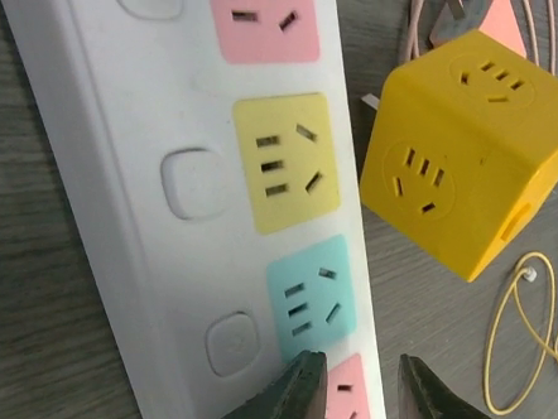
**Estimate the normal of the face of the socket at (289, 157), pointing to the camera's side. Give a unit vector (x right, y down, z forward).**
x=0.66, y=0.01, z=-0.75

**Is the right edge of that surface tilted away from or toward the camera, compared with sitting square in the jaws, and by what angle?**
away by 50 degrees

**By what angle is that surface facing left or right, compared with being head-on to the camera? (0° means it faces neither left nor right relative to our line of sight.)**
right by 42 degrees

